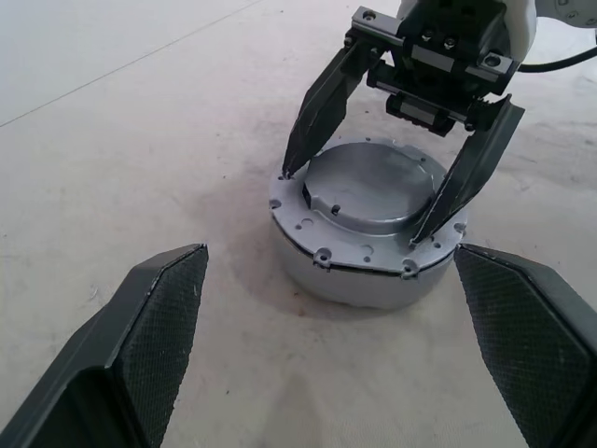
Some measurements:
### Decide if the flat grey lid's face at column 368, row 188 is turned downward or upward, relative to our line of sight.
upward

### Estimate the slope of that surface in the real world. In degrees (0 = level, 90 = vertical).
5°

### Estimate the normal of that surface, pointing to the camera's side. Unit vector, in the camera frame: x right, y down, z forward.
(-0.05, -0.68, -0.73)

